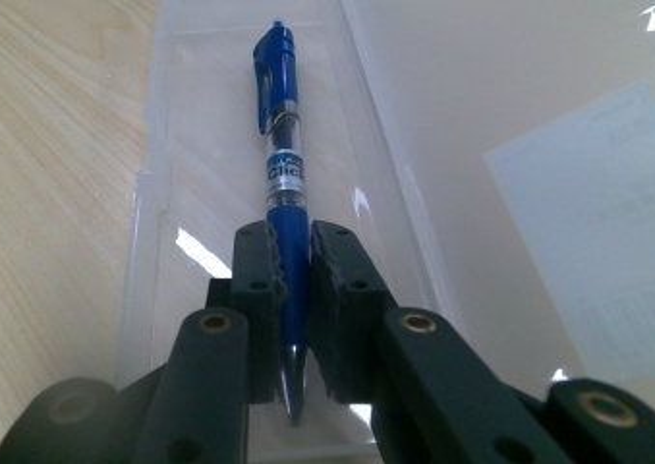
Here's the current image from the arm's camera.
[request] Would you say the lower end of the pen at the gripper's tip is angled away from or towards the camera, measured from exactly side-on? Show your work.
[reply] Ends: lower <301, 424>; upper <273, 22>
Axis, upper to lower (right, down, forward): [0.11, 0.85, -0.51]
Result: towards
